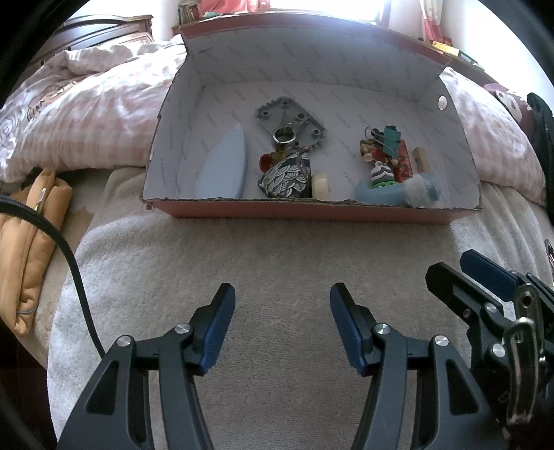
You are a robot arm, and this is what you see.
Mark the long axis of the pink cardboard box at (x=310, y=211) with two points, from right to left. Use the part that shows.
(x=471, y=220) and (x=147, y=210)
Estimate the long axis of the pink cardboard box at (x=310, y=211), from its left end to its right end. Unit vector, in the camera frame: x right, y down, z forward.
(1.00, 0.02, -0.04)
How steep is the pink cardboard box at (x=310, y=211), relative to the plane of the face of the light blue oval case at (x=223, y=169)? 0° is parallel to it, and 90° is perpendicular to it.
3°
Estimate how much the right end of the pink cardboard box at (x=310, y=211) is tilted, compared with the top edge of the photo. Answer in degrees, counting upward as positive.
-2
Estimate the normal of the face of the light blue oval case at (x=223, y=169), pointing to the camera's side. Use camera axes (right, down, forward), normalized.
(-0.08, -0.31, -0.95)
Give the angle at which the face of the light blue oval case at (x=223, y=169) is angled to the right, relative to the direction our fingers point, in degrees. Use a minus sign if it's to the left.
-5
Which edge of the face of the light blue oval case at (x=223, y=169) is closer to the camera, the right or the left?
Right
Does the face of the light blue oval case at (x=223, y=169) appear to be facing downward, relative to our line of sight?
Nope
